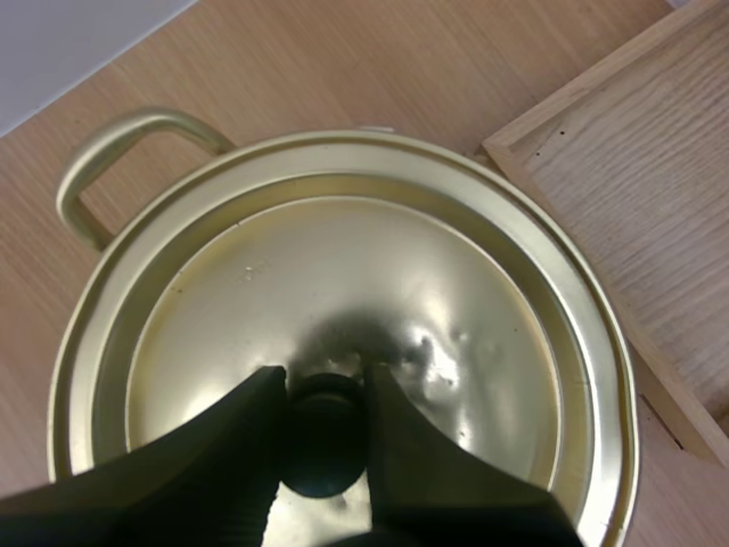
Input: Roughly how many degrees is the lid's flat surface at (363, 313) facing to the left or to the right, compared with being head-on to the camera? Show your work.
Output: Normal (right, down, forward): (-0.07, -0.02, -1.00)
Result: 4 degrees to the left
